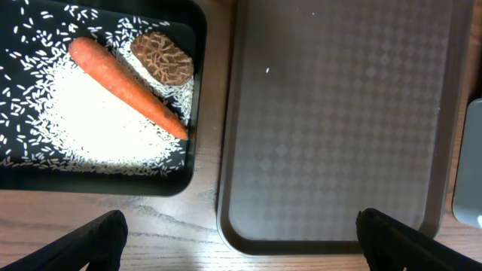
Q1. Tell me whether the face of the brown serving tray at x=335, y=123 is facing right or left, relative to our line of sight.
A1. right

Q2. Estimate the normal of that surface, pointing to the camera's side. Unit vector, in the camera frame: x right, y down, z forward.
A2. x=0.17, y=0.07, z=-0.98

